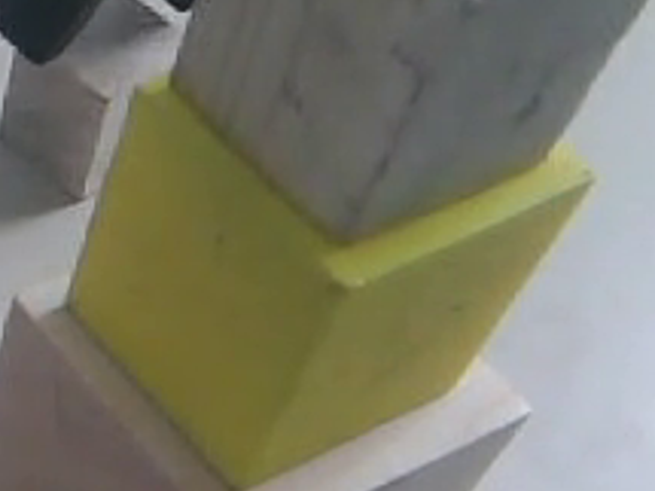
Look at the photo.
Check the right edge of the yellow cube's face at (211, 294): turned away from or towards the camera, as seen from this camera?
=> towards
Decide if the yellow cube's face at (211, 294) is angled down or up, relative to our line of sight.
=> down
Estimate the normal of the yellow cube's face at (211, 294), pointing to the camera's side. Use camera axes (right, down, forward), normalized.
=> (-0.68, 0.29, -0.67)
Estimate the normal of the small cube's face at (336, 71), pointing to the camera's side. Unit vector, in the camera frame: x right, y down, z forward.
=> (-0.67, 0.30, -0.68)
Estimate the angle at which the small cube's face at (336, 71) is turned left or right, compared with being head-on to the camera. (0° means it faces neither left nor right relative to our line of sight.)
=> 43° left
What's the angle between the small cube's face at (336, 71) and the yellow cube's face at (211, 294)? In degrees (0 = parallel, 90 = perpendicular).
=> 1°
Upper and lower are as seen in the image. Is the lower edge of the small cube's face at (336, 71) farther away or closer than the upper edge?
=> farther away
